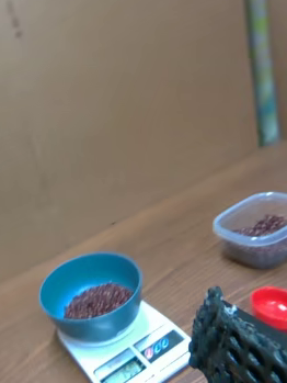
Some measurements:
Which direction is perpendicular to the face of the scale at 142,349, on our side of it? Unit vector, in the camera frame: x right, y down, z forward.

x=-0.14, y=-0.85, z=-0.50

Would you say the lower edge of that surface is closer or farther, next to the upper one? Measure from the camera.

Closer

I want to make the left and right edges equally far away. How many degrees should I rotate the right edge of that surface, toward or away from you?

Turn it away from me by 8 deg

